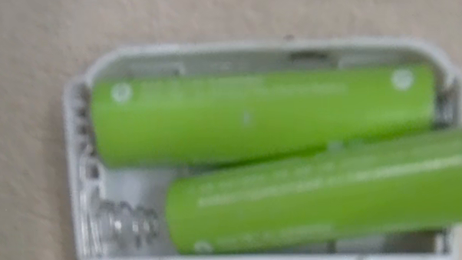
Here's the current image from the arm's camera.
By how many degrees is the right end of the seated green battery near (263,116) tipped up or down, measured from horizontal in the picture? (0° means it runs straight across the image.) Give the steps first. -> Ends: right (436,98); left (93,134)
Result: 6 deg up
